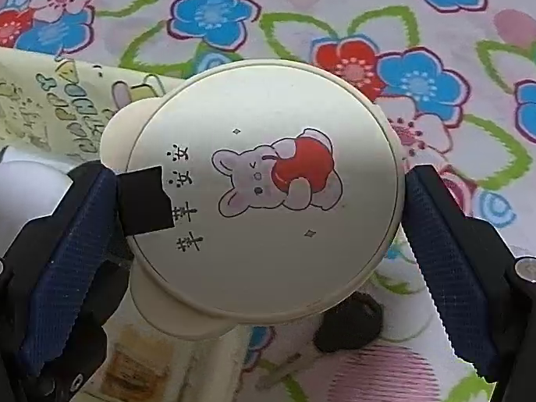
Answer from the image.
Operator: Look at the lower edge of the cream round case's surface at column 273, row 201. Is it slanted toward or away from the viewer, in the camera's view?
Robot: Toward.
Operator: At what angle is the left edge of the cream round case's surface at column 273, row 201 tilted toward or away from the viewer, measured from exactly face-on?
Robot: 3° away.
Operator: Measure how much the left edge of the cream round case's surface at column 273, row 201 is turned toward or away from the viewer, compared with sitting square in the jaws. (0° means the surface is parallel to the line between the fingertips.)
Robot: 5° away.
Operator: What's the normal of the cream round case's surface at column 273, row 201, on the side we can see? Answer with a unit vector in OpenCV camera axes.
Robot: [-0.06, -0.31, -0.95]
